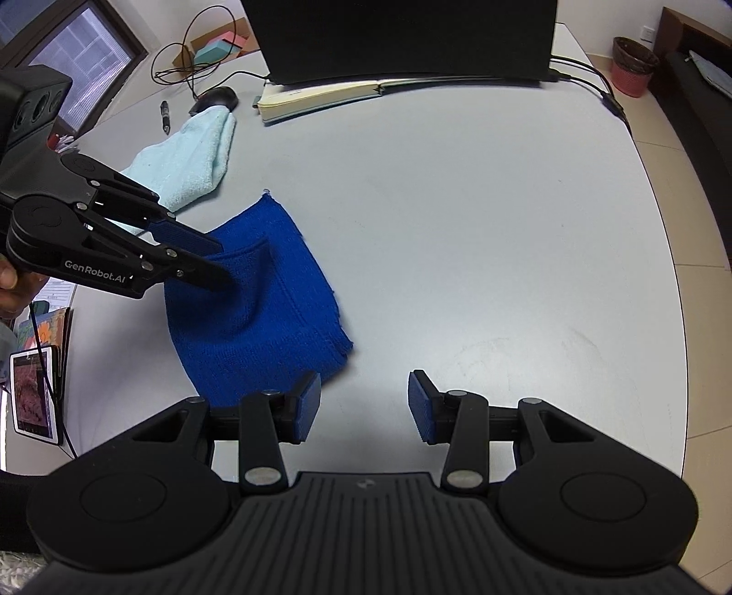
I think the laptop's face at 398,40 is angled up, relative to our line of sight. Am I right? nope
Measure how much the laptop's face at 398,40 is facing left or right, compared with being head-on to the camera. left by 3°
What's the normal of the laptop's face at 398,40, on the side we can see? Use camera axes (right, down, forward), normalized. (-0.12, 0.93, -0.35)
